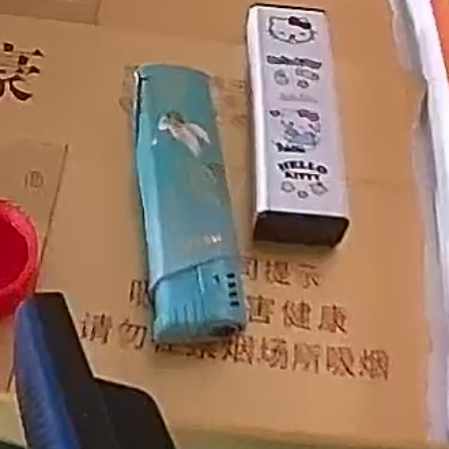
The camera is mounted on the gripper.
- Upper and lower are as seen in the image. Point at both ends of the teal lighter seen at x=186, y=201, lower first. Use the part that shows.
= x=197, y=341 and x=170, y=62
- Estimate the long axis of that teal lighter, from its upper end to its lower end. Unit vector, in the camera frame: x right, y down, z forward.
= (0.11, 0.84, -0.53)
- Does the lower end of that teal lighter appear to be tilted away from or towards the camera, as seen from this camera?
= Towards the camera.
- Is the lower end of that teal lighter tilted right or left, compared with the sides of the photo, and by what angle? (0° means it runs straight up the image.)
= Right by 6°.
